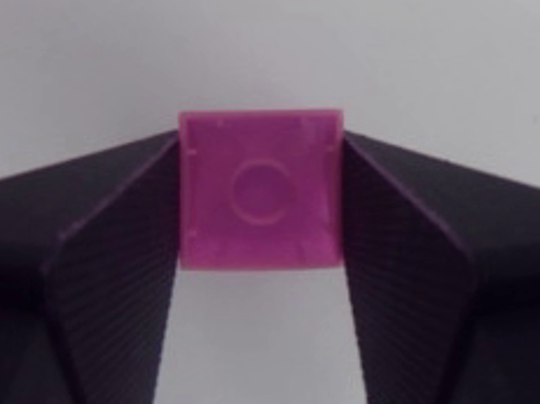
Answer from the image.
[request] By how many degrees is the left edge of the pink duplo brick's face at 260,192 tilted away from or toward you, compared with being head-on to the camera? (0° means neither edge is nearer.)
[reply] 0 degrees
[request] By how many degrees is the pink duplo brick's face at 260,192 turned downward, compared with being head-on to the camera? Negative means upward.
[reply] 11
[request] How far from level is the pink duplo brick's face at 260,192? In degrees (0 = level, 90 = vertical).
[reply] 8 degrees
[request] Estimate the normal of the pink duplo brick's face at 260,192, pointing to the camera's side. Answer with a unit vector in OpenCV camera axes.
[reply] [0.02, 0.21, -0.98]
